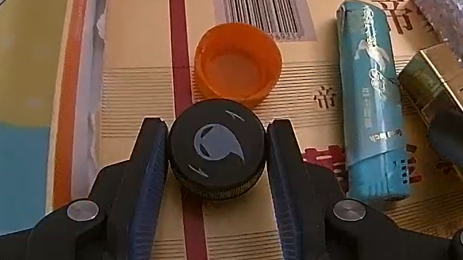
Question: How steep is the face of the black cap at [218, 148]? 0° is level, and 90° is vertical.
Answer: 9 degrees

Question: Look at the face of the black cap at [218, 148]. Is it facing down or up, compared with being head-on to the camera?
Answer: up

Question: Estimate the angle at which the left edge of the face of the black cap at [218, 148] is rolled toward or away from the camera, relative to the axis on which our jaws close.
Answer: 0 degrees

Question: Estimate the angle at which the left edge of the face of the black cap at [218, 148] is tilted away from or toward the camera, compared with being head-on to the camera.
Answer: 1 degree toward the camera

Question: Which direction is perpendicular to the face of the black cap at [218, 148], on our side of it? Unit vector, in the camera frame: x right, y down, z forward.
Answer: (0.04, -0.31, -0.95)

